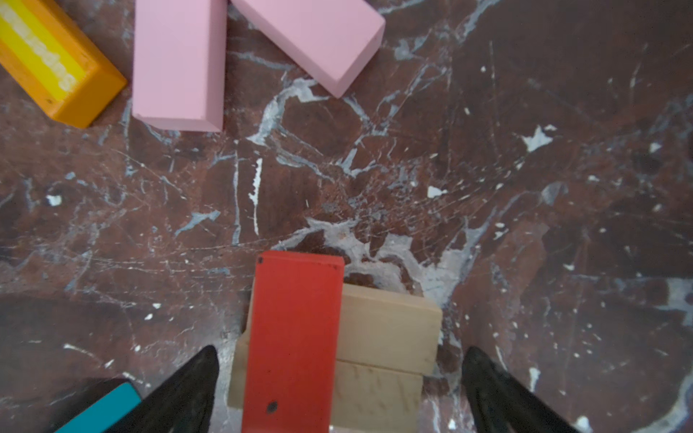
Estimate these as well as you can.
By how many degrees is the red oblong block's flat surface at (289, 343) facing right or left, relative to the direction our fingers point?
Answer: 1 deg left
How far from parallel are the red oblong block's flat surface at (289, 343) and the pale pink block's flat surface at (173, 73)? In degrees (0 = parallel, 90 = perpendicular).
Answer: 2 deg
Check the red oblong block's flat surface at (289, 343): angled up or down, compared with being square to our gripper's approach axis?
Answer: up
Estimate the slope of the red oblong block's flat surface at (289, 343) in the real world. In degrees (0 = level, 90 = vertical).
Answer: 1 deg
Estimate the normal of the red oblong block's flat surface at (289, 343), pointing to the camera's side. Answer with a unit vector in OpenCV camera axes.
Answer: x=0.03, y=-0.01, z=-1.00
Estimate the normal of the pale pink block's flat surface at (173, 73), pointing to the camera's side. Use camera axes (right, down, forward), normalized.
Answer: x=0.02, y=0.02, z=-1.00
